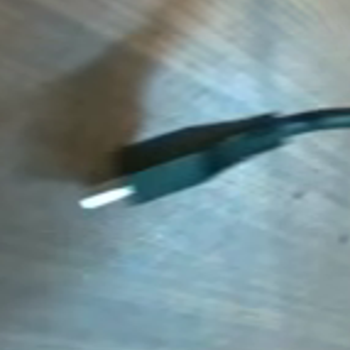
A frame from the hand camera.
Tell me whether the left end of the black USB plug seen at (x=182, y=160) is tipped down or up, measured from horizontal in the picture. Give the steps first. Ends: left (x=80, y=200); right (x=279, y=122)
Result: Down.
